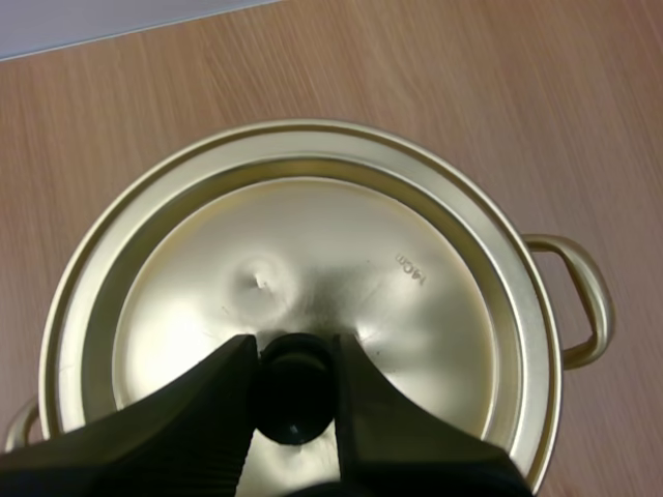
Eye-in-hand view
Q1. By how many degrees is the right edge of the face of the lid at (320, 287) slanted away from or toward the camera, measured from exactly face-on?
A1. 2° toward the camera

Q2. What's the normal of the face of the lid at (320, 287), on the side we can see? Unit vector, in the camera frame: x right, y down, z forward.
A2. (-0.01, -0.08, -1.00)

